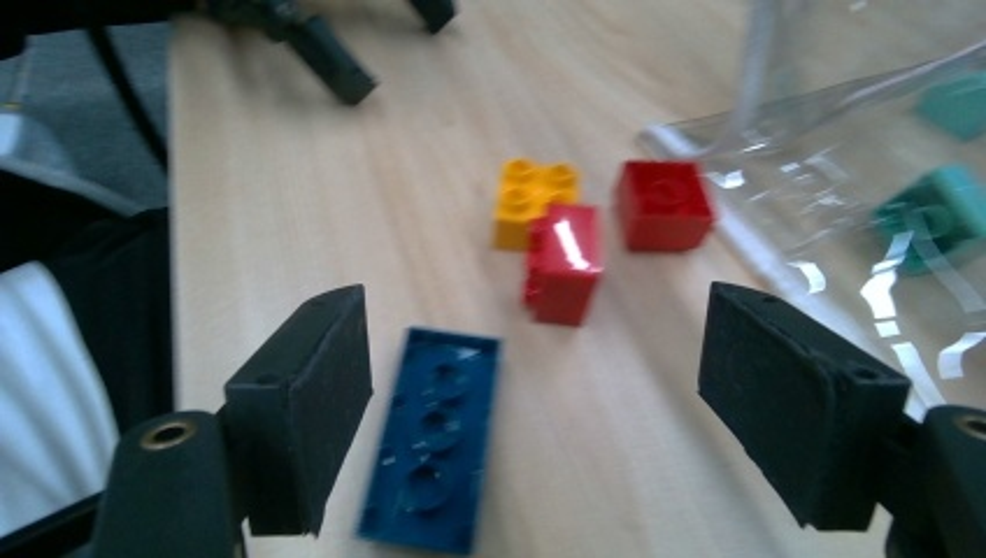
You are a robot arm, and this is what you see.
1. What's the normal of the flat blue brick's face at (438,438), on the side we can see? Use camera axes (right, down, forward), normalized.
(0.04, -0.62, -0.79)
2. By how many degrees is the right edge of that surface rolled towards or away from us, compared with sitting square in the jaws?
2° away
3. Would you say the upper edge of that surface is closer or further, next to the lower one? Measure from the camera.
further
